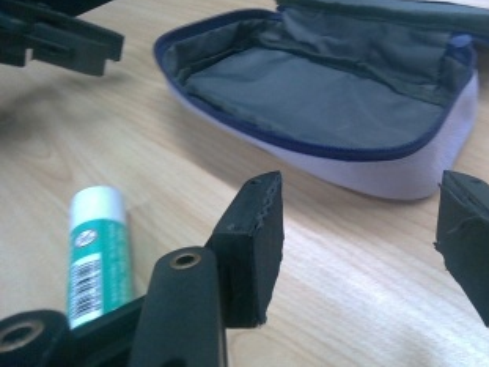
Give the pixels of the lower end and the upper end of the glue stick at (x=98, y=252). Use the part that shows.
(x=98, y=322) and (x=98, y=186)

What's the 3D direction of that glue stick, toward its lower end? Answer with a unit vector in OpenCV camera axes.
(0.26, 0.66, -0.71)

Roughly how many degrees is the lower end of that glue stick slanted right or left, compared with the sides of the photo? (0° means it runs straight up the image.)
0°.

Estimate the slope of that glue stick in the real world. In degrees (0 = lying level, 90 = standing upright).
0°.

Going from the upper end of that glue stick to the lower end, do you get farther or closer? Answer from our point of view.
Closer.

